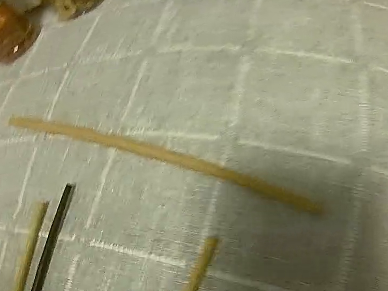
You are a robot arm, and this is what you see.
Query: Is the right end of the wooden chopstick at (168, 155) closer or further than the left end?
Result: Closer
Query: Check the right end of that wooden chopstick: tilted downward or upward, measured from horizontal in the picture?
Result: Down
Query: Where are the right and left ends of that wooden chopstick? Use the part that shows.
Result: (321, 212) and (9, 121)
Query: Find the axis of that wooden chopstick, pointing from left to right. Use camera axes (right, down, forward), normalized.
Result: [0.86, 0.25, -0.44]
